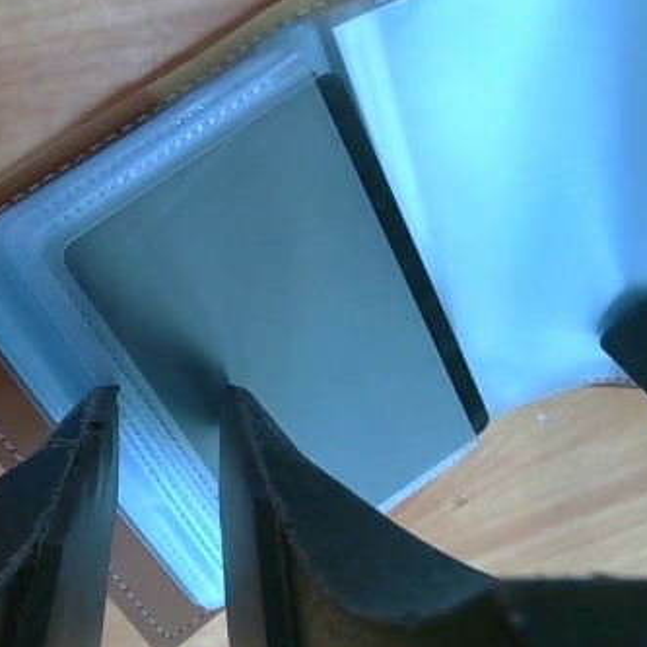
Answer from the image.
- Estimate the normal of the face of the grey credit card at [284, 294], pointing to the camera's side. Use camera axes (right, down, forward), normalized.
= [0.41, 0.35, -0.84]
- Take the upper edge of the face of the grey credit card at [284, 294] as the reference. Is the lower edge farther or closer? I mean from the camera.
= Farther.
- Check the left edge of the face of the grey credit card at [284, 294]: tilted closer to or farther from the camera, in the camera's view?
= Closer.
